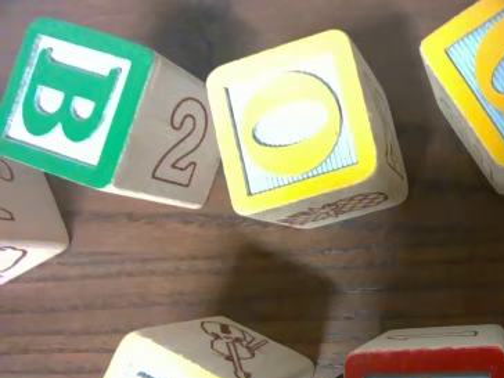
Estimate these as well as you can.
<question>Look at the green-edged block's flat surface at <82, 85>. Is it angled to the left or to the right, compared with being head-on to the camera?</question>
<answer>To the left</answer>
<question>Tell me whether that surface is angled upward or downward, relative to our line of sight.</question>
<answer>Upward</answer>
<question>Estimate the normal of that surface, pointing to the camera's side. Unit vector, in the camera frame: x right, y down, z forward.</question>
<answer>(-0.48, -0.17, -0.86)</answer>
